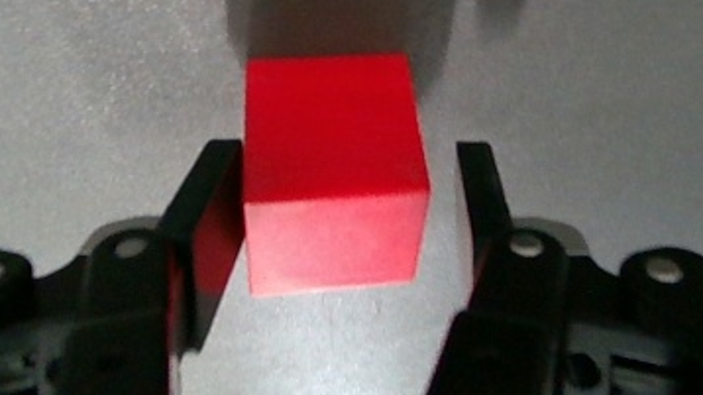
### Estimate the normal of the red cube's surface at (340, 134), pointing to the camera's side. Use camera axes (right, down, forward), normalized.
[0.04, -0.51, -0.86]

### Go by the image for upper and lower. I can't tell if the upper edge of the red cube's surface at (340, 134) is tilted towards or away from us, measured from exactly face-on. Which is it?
Away from us

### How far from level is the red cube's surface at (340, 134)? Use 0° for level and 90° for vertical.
88 degrees

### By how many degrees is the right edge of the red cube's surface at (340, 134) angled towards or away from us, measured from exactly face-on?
Away from us by 2 degrees

